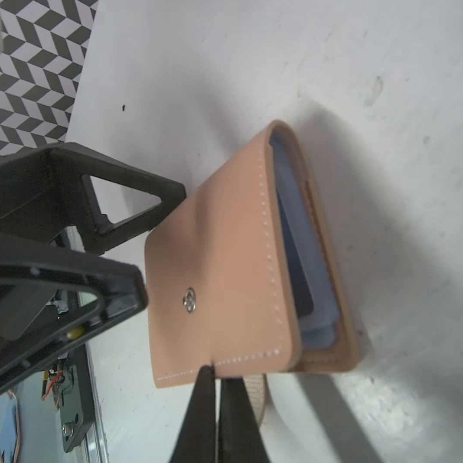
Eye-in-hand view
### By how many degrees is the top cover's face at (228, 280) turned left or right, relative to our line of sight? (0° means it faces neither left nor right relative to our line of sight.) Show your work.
Normal (right, down, forward): x=-0.79, y=-0.09, z=-0.61
Result: 53° left

